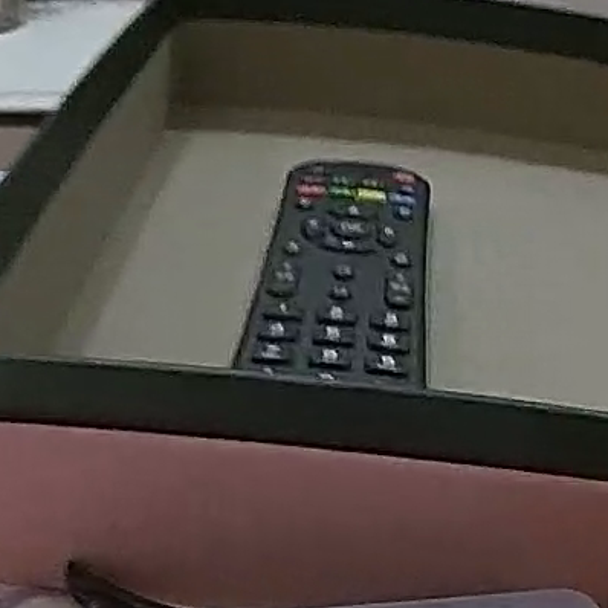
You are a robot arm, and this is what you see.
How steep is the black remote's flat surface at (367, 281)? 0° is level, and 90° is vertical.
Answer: 4 degrees.
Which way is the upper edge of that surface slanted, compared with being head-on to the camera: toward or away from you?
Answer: Away from me.
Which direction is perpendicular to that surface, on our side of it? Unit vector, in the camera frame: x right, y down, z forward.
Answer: [0.06, -0.84, -0.53]
